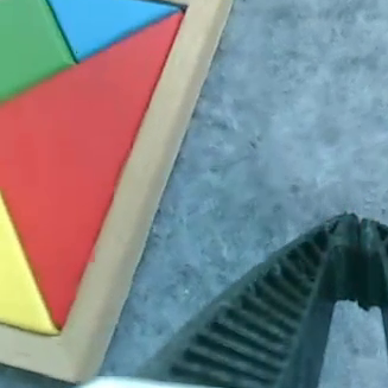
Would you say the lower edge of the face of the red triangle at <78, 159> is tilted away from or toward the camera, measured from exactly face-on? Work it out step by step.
Normal (right, down, forward): [-0.30, -0.22, -0.93]
Result: Toward.

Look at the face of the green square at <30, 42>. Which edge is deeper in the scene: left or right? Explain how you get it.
Normal (right, down, forward): [-0.32, -0.25, -0.91]
Result: Left.

